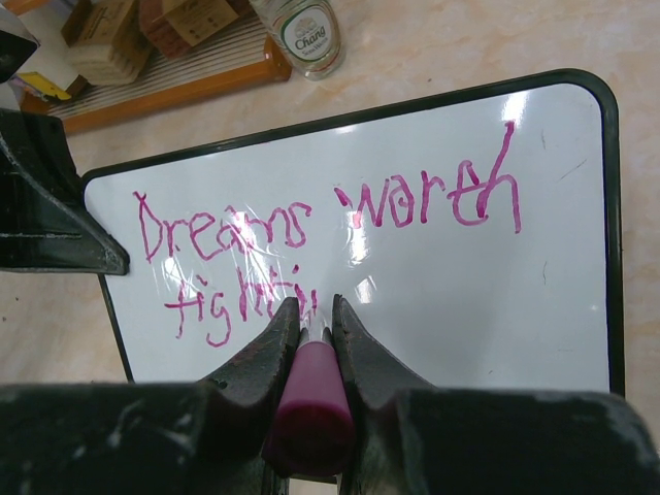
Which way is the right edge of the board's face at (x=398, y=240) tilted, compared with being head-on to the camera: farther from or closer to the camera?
Closer to the camera.
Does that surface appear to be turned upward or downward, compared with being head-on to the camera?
Downward.
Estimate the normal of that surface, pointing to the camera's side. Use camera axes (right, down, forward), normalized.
[-0.34, 0.22, -0.91]
